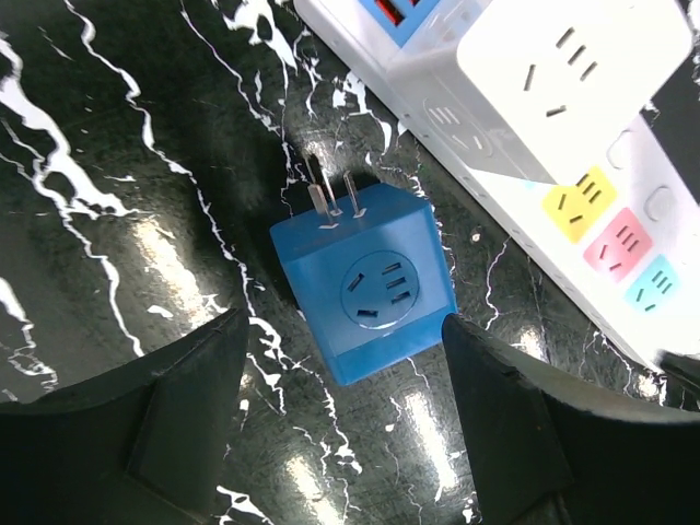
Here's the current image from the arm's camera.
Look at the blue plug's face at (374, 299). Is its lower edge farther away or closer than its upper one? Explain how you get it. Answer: Normal (right, down, forward): [0.23, 0.30, -0.92]
Result: farther away
